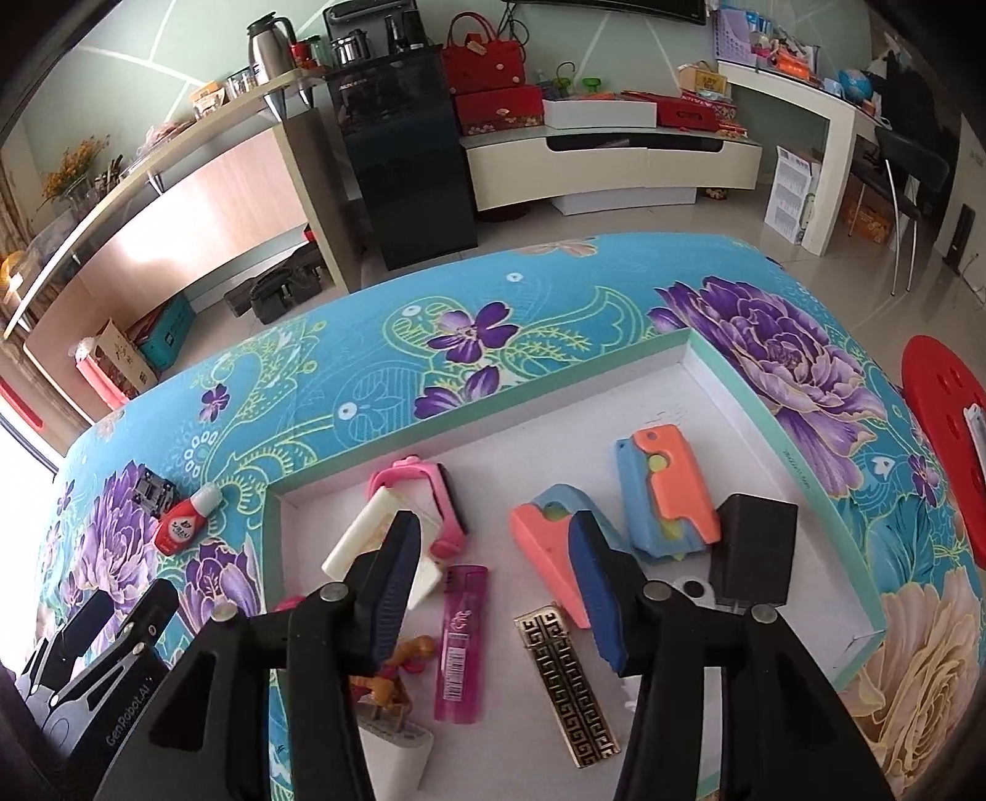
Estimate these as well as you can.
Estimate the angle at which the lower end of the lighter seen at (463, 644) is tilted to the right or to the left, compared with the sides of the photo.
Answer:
to the left by 5°
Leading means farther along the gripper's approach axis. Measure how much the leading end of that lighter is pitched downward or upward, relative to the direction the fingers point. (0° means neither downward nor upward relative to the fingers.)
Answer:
upward by 41°
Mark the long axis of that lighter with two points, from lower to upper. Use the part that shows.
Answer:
(456, 724) and (470, 564)
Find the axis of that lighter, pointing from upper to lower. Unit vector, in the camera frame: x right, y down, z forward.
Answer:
(-0.07, 0.79, -0.61)
